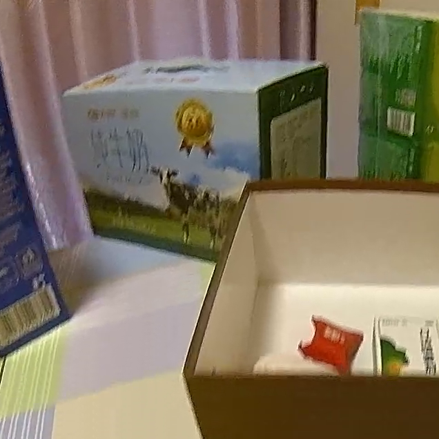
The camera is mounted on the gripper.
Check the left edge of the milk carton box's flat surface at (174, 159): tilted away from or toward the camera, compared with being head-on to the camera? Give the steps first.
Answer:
Normal (right, down, forward): x=-0.58, y=0.44, z=-0.68
Result: away
